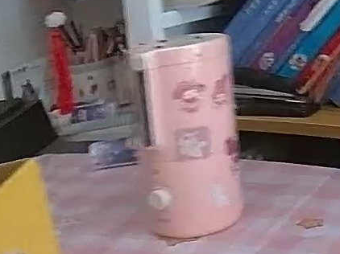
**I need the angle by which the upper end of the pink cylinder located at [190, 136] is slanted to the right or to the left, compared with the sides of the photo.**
2 degrees left

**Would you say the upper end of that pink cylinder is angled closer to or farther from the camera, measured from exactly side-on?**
Closer

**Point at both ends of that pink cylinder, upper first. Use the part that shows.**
[187, 34] and [196, 238]

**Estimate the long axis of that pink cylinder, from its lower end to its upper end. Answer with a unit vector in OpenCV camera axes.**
x=-0.08, y=-0.97, z=-0.23

